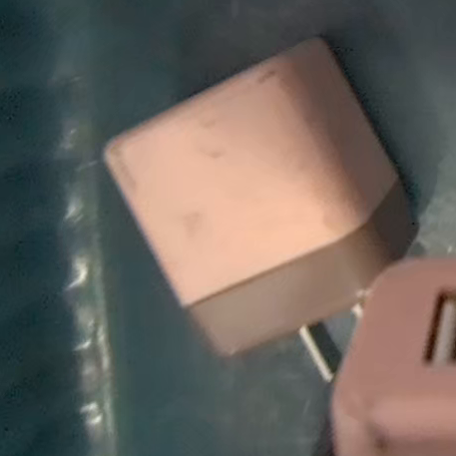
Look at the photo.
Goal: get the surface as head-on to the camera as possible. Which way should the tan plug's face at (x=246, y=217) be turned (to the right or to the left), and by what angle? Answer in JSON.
{"turn": "right", "degrees": 26}
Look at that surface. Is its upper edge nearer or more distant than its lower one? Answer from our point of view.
Nearer
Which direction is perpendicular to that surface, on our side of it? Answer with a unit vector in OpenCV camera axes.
x=-0.42, y=0.43, z=-0.80
